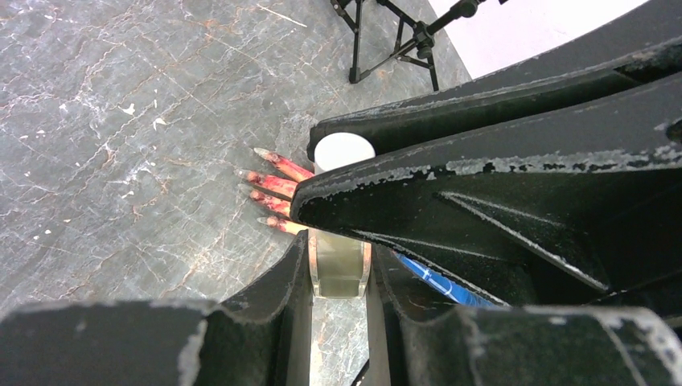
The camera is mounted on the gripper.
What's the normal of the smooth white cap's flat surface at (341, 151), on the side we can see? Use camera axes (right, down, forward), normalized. (-0.18, -0.46, -0.87)
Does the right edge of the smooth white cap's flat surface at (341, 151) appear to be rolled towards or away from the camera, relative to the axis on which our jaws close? towards
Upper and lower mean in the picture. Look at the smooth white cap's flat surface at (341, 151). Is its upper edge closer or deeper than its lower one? deeper
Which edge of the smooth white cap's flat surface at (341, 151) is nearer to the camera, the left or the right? right
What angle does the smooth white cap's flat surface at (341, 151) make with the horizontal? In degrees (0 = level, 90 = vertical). 48 degrees
